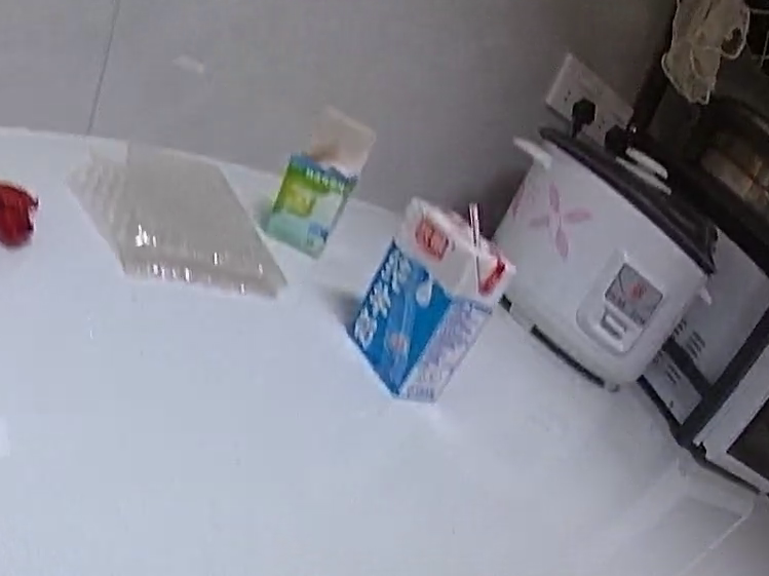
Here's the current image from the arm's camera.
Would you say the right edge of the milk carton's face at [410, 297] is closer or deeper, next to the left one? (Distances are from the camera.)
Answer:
closer
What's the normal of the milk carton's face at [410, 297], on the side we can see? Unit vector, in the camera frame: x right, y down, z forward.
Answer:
(-0.72, -0.12, -0.69)
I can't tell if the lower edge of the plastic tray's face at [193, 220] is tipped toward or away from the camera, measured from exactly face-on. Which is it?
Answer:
toward
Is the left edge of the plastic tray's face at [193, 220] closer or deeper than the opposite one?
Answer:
closer
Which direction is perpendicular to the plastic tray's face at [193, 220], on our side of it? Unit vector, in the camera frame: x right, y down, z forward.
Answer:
(0.53, -0.78, -0.35)
